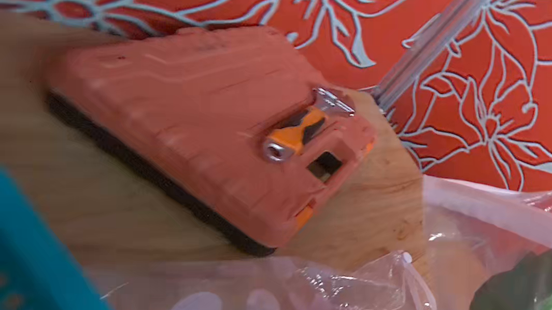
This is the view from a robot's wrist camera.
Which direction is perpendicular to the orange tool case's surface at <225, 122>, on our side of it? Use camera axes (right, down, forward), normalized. [0.48, -0.61, -0.63]
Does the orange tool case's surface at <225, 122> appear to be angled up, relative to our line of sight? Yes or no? yes
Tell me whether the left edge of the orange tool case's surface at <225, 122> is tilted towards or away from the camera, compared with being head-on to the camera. towards
